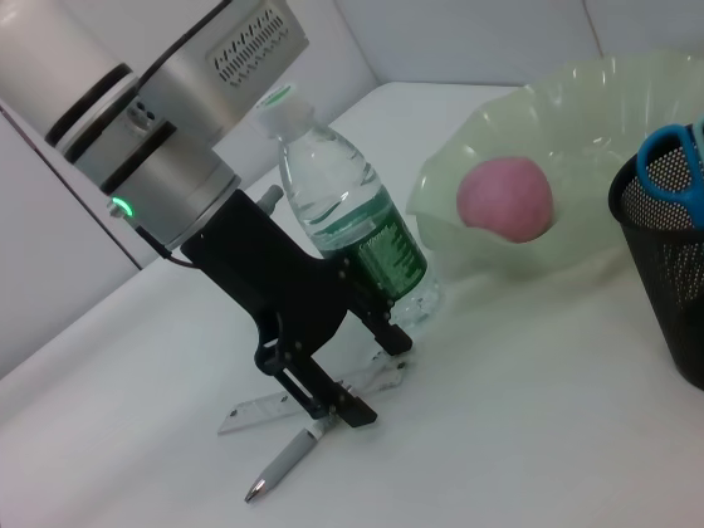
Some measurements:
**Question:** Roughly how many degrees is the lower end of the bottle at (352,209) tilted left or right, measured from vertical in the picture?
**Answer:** Right by 37 degrees.

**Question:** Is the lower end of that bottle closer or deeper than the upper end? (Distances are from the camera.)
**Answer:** Deeper.

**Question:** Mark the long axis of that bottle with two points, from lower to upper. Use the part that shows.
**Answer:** (432,315) and (267,96)

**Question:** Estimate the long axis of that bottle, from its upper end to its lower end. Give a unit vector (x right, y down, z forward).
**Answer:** x=0.59, y=0.75, z=0.29

